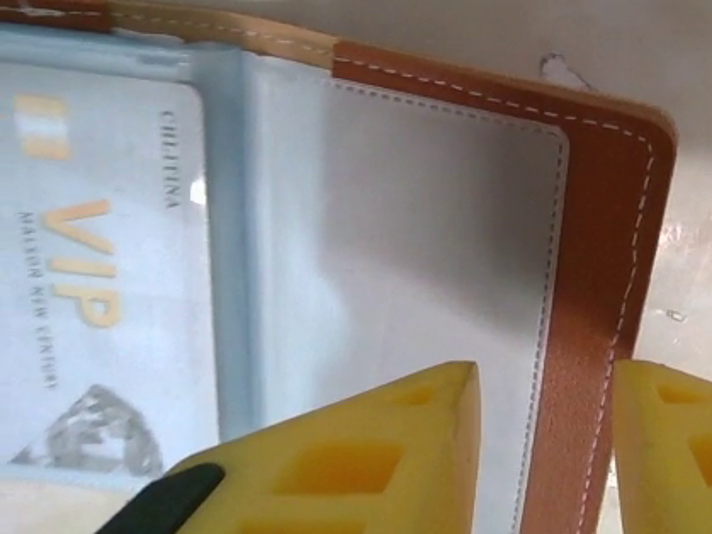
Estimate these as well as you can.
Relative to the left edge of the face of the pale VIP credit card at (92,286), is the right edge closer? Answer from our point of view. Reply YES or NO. YES
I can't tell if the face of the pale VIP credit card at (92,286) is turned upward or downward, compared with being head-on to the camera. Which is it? Downward
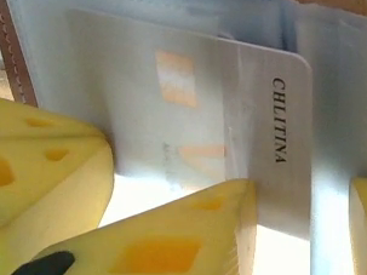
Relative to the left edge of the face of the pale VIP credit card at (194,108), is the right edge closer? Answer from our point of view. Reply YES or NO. YES
